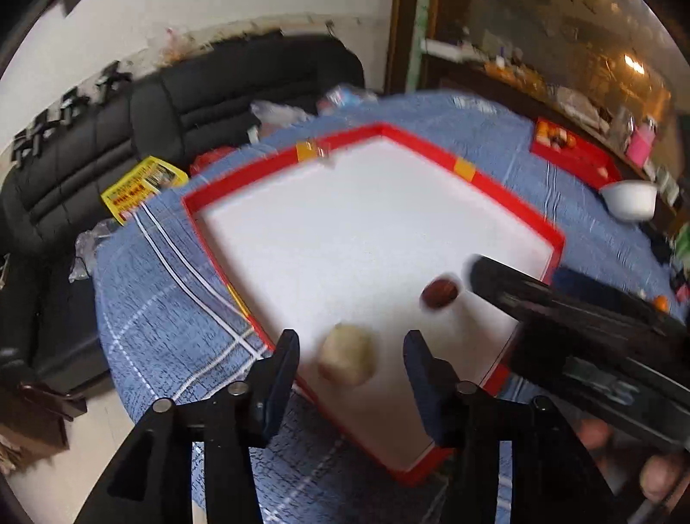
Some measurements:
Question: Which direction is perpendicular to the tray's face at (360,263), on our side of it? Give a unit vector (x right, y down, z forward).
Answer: (0.06, -0.62, -0.79)

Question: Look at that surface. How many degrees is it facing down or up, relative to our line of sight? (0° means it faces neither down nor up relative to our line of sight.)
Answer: up by 38°

